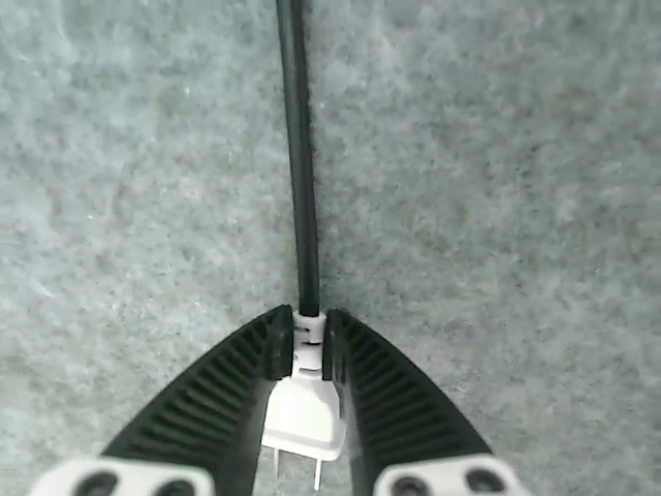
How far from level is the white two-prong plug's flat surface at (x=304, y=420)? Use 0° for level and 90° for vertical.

5 deg

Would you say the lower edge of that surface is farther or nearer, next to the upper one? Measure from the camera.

farther

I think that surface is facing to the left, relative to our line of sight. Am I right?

yes

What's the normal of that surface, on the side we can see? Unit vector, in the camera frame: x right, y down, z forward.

[-0.08, 0.21, -0.97]

